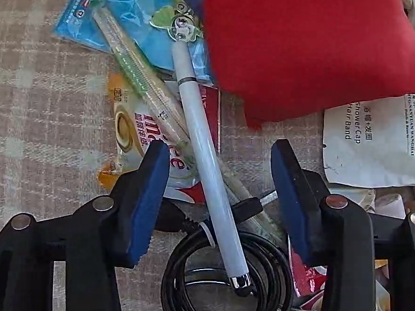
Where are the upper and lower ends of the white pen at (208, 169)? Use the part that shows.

(177, 39) and (245, 295)

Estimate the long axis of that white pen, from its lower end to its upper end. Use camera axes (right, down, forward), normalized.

[-0.24, -0.95, 0.21]

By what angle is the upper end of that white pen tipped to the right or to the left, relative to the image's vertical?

15° left

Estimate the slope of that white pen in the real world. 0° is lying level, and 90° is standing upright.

10°

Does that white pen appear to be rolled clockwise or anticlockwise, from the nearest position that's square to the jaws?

anticlockwise

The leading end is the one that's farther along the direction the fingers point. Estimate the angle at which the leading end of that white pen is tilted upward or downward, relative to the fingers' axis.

46° up

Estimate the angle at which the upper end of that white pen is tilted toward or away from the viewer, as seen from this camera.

12° away

